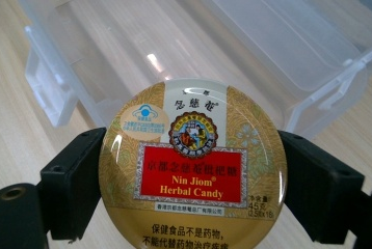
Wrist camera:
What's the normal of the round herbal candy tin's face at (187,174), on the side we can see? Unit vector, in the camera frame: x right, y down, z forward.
[0.03, -0.18, -0.98]
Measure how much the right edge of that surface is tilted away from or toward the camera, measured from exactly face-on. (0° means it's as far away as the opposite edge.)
2 degrees away from the camera
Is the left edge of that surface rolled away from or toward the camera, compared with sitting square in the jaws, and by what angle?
4 degrees away from the camera
